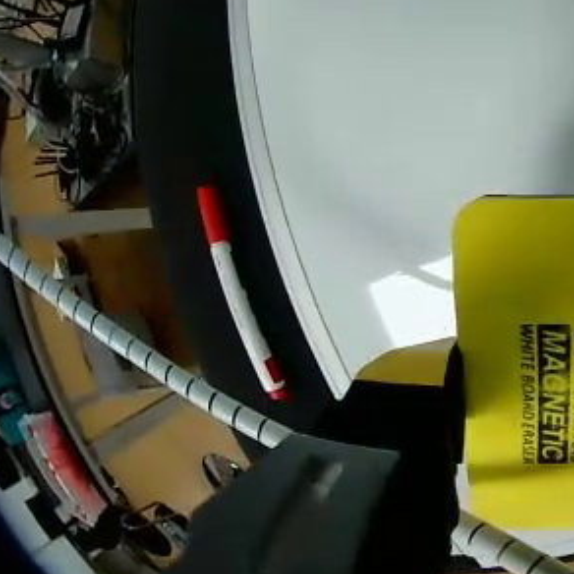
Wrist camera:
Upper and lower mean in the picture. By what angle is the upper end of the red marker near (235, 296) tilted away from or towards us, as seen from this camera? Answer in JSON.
{"direction": "none", "degrees": 0}
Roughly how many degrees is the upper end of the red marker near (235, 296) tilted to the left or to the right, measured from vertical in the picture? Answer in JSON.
{"direction": "left", "degrees": 20}
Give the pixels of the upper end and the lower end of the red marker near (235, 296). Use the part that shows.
(204, 186) and (282, 400)
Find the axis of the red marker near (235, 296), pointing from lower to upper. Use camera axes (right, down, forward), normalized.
[-0.34, -0.94, -0.02]
